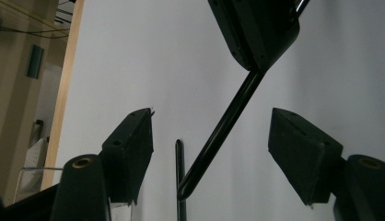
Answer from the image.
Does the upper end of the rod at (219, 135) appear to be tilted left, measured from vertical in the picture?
no
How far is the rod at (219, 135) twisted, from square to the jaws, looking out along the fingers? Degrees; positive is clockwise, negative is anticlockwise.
33
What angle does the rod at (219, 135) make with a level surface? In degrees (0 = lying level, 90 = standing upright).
7°
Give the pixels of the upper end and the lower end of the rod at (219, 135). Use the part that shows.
(258, 70) and (179, 200)
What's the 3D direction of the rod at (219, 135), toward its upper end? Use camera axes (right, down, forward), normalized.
[0.52, -0.85, 0.02]
